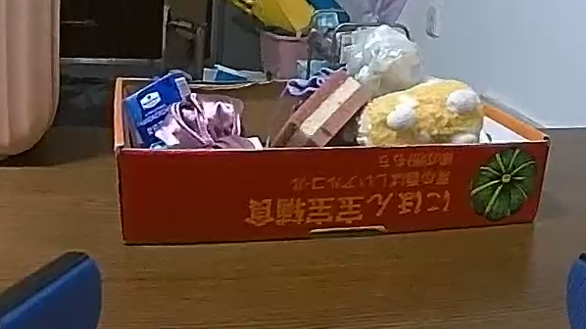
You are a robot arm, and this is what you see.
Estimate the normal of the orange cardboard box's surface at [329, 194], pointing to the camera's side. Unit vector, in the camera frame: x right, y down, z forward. [0.23, 0.37, -0.90]
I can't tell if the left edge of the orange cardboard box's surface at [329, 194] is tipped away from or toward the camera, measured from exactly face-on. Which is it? toward
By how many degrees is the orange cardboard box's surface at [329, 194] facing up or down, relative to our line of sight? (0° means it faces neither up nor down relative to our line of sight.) down by 25°
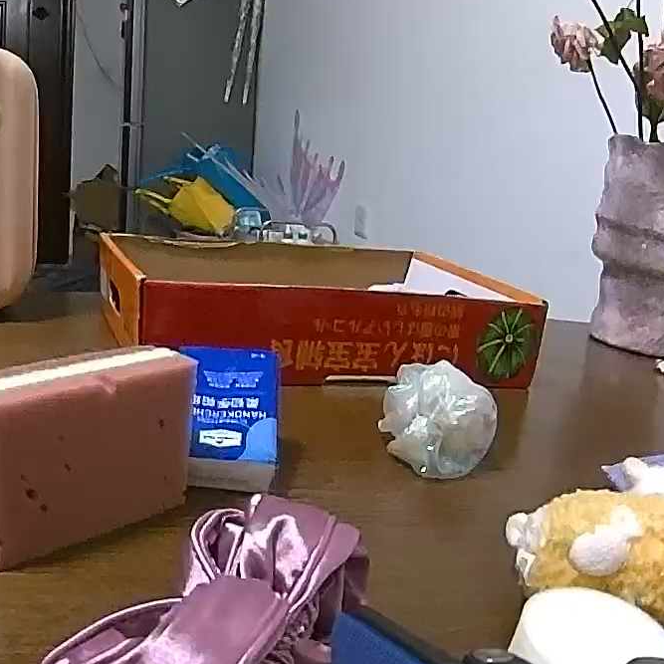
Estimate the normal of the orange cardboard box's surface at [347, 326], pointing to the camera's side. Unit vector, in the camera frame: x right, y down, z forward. [0.39, 0.31, -0.87]
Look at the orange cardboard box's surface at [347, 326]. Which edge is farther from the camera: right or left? right
